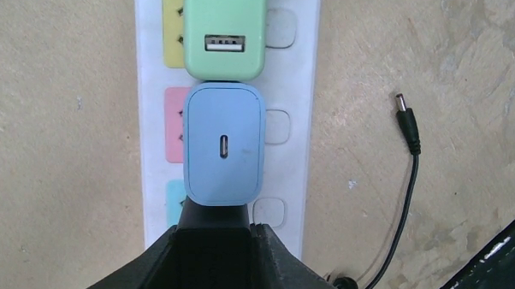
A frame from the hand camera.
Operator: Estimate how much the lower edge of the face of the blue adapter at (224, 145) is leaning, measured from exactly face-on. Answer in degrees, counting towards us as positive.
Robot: -7
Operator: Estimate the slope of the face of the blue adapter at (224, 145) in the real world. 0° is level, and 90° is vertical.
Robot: 5°
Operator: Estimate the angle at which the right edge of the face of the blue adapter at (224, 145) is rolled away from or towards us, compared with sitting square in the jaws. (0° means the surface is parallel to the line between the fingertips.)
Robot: Away by 4°
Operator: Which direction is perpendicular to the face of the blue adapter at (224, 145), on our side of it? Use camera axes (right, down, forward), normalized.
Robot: x=0.12, y=0.11, z=-0.99
